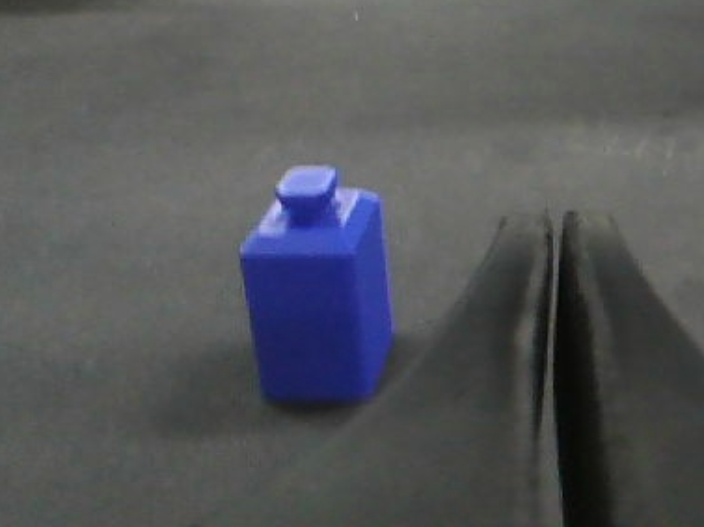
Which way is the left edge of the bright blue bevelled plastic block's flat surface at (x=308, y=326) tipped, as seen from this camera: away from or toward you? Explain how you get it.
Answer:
Normal (right, down, forward): (-0.23, 0.52, -0.82)
Result: away
